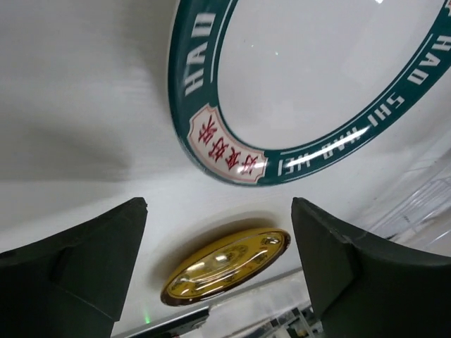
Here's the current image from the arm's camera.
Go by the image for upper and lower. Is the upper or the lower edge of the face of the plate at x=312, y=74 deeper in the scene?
the lower edge

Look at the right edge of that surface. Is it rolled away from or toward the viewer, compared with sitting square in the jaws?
away from the viewer

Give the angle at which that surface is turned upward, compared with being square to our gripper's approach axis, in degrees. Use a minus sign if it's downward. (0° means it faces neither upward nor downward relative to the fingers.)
-1

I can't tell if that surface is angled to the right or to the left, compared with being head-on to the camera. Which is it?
to the right

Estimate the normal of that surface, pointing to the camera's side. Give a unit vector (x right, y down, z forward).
(0.40, 0.71, -0.58)

